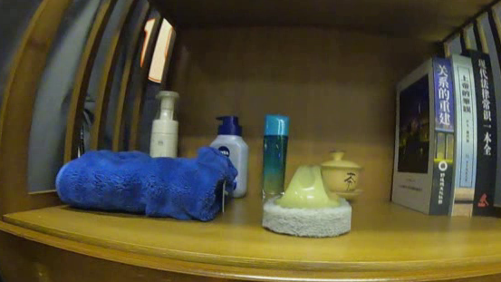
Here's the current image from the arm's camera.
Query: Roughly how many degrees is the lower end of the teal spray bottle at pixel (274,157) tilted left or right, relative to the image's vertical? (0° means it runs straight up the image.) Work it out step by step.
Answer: Ends: lower (272,199); upper (277,115)
Result: 4 degrees left
